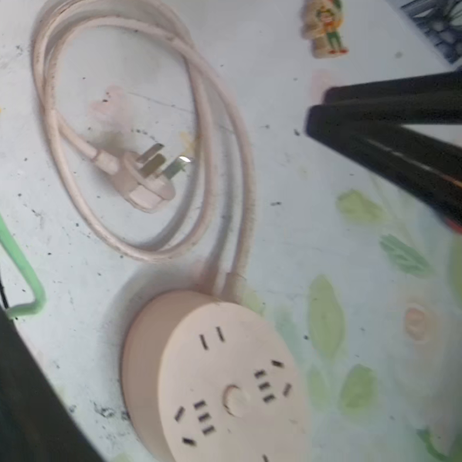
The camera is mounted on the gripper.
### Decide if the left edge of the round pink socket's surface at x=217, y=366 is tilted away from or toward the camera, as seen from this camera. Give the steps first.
Normal (right, down, forward): (0.75, 0.00, -0.66)
Result: toward

